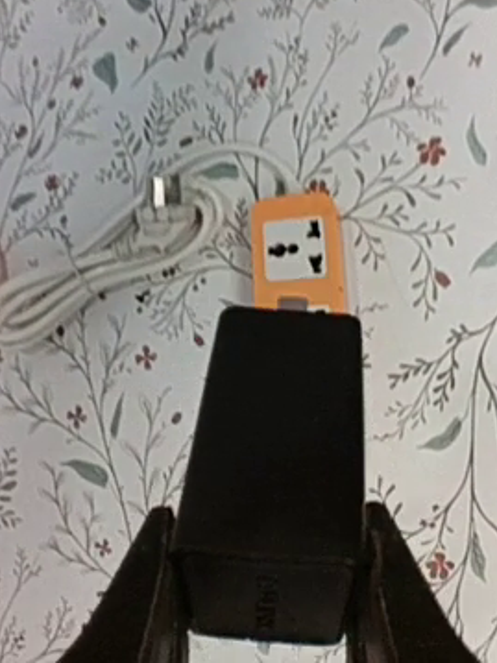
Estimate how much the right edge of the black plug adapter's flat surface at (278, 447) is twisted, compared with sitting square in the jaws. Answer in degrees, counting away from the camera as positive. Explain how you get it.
Normal (right, down, forward): (0.00, -0.69, -0.73)
Line between the fingertips: (1.00, 0.01, -0.03)
Result: 1
